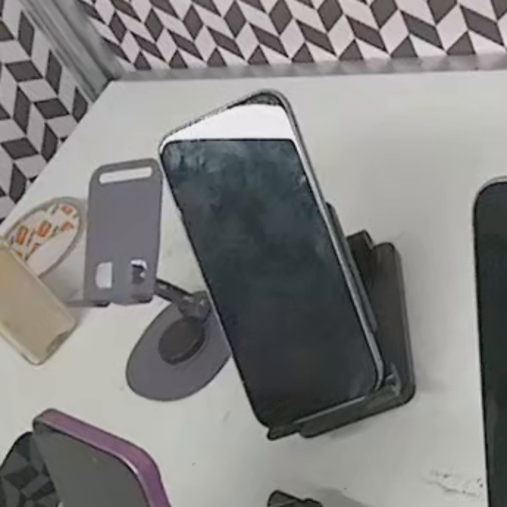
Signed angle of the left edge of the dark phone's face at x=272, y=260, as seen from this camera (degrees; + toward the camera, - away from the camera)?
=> -14
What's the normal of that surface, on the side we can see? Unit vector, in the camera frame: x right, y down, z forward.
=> (-0.25, 0.14, -0.96)
